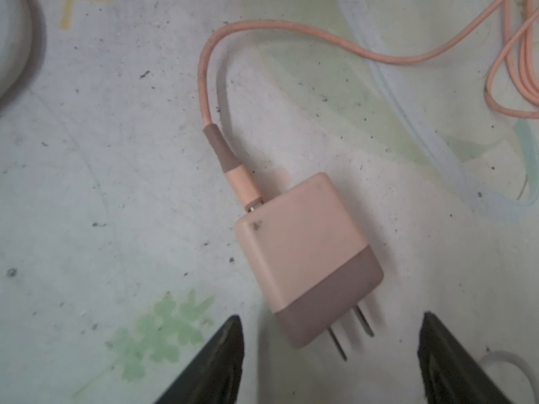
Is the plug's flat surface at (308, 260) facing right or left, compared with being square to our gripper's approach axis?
Right
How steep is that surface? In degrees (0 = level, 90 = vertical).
1 degree
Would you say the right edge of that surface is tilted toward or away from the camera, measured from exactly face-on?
Away from the camera
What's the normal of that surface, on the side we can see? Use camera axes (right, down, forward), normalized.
(0.07, -0.15, -0.99)
